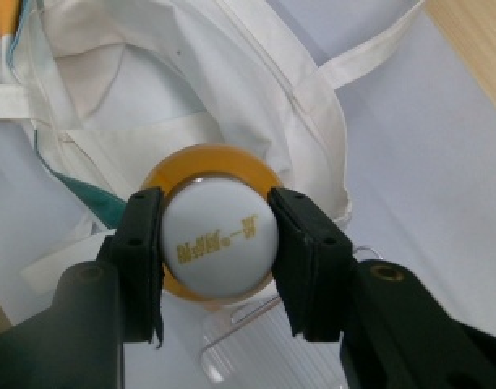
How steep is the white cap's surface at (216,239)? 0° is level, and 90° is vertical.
5 deg
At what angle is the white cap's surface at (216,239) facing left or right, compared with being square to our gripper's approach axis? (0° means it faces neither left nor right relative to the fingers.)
2 deg right
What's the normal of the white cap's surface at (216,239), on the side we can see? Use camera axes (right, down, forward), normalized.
(0.22, 0.02, -0.98)
